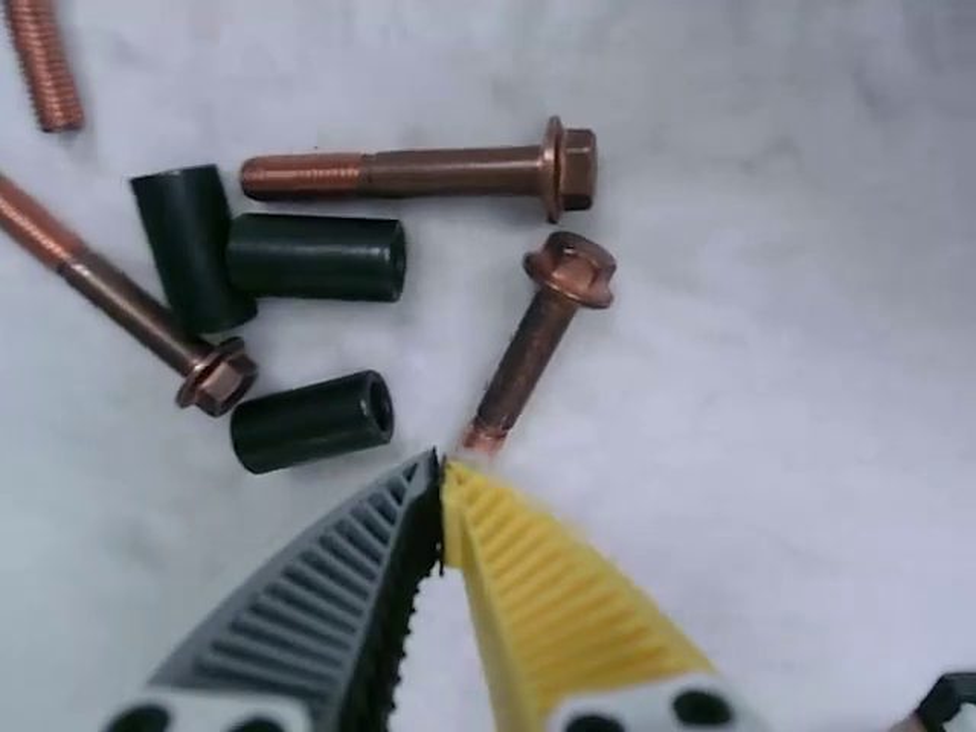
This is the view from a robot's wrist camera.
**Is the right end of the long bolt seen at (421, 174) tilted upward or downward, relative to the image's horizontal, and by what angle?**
Up by 2°

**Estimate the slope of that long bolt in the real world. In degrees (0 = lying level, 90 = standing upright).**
9°

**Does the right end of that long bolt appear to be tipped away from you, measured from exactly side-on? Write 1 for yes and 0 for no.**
0

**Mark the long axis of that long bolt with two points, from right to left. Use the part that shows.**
(597, 169) and (239, 179)

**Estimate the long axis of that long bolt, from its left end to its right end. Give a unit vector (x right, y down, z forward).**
x=0.97, y=0.04, z=-0.22

